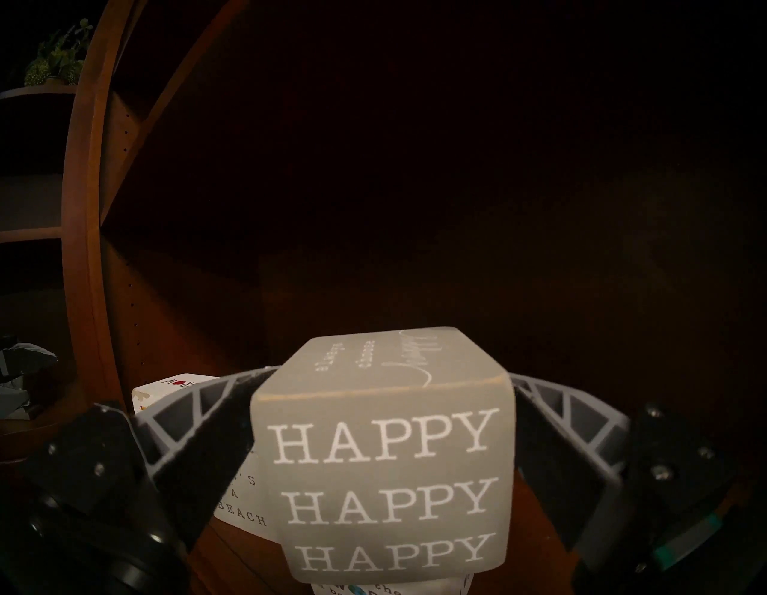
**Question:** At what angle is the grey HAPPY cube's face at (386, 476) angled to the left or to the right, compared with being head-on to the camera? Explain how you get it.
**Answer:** Normal (right, down, forward): [0.00, 0.06, -1.00]
Result: 0 degrees.

